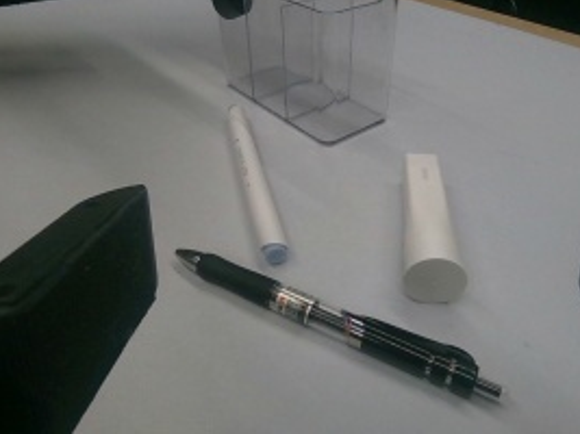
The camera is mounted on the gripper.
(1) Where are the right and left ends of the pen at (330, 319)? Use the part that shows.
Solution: (501, 389) and (175, 254)
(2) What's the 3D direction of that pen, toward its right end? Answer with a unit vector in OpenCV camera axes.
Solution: [0.87, 0.30, -0.40]
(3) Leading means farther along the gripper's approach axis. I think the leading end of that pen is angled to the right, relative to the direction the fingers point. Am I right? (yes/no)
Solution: No.
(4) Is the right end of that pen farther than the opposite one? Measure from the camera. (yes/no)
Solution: No.
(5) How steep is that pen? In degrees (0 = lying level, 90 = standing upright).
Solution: 1°.
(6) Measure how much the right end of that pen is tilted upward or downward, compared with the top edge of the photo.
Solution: Down by 23°.
